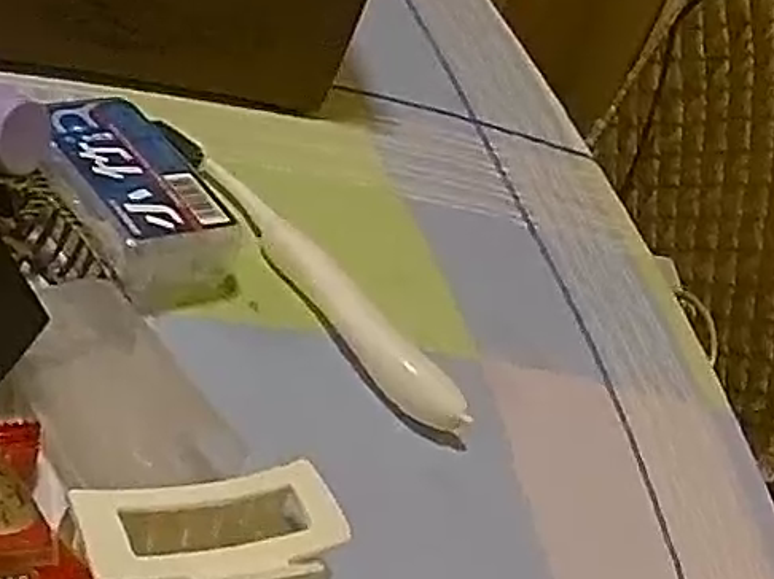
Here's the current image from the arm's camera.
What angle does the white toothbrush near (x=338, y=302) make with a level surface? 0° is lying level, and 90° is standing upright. 1°.
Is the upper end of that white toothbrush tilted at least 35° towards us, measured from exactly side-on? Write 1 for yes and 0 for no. 0
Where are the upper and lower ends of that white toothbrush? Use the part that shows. (x=213, y=167) and (x=456, y=445)
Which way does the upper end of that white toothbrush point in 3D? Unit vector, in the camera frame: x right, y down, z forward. (-0.66, -0.69, 0.31)
